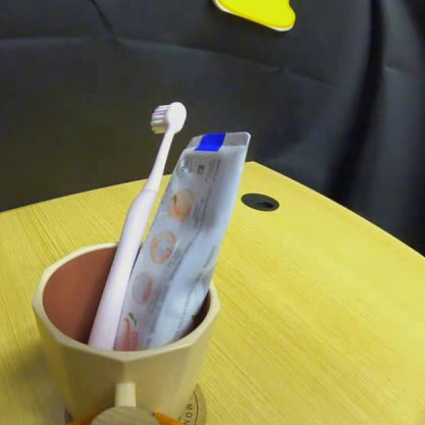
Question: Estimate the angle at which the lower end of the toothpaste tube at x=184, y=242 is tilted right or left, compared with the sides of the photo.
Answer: left by 20 degrees

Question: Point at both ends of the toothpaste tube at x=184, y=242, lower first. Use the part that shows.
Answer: x=140, y=356 and x=224, y=125

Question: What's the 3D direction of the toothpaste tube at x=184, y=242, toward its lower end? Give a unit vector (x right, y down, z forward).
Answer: [-0.30, 0.95, -0.13]

